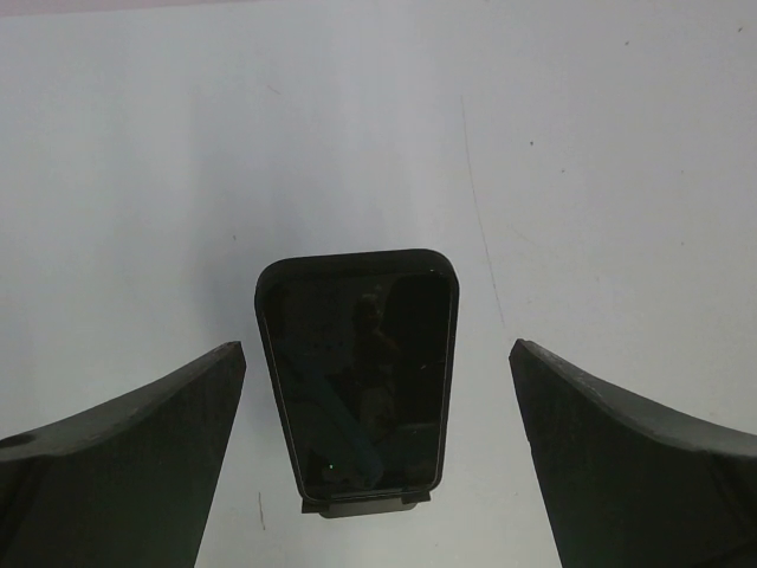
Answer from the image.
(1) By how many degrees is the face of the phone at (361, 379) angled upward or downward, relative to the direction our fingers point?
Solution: 13 deg up
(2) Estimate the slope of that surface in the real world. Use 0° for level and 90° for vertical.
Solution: 45 deg
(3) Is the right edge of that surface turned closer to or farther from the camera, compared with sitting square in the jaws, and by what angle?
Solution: 5 deg farther
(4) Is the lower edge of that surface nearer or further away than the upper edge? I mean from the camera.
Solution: Further away
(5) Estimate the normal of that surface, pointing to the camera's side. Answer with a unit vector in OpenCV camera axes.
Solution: x=0.09, y=0.59, z=-0.80
